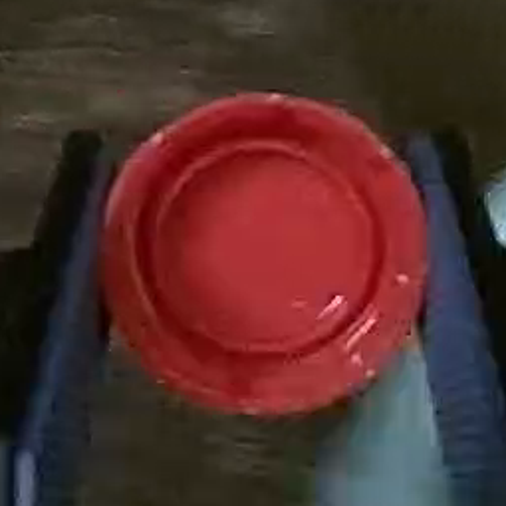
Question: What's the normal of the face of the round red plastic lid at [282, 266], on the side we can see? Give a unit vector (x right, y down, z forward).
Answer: (-0.06, -0.10, -0.99)

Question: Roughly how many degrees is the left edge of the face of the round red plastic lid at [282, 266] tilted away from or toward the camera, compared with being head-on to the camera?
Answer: 2 degrees away

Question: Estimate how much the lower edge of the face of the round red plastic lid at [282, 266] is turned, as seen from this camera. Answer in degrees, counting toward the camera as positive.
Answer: 5

